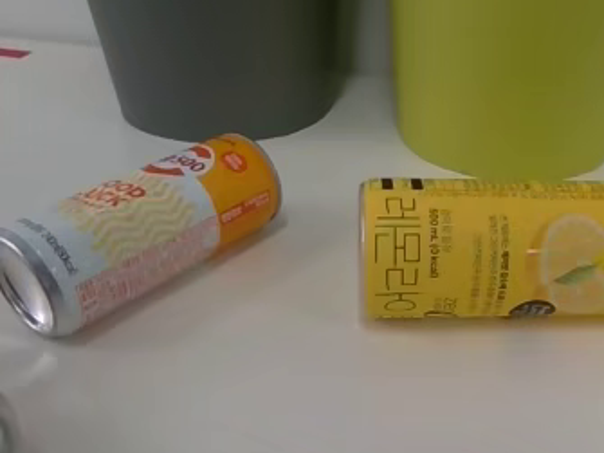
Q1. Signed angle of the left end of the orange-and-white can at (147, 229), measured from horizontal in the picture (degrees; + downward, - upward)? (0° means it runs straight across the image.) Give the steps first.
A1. Ends: left (9, 301); right (271, 165)
Result: 27

